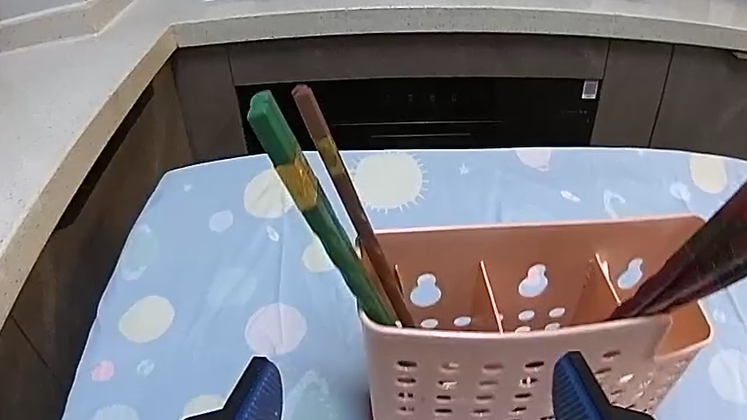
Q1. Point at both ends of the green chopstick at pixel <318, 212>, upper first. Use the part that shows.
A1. <252, 96> and <387, 327>

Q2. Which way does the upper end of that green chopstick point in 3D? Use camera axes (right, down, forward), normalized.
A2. (-0.35, -0.70, -0.63)

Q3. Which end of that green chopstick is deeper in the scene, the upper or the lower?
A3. lower

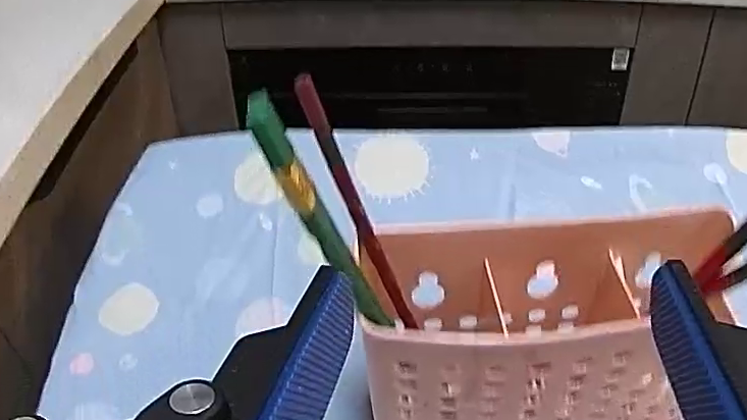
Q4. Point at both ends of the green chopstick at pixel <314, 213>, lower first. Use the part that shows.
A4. <385, 328> and <248, 95>

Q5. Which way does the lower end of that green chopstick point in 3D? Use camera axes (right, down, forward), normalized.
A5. (0.35, 0.69, 0.63)

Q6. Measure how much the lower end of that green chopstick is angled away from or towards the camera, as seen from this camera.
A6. 39 degrees away

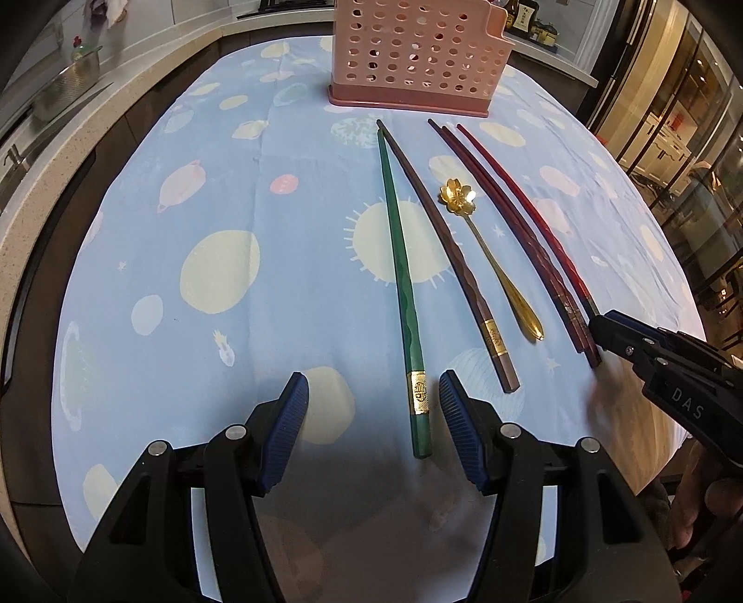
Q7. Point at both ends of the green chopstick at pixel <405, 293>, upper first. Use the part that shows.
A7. <379, 130> and <423, 458>

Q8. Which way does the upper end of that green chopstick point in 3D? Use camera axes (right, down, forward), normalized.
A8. (-0.07, -0.90, 0.43)

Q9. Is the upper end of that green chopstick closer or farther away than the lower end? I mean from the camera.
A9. farther away

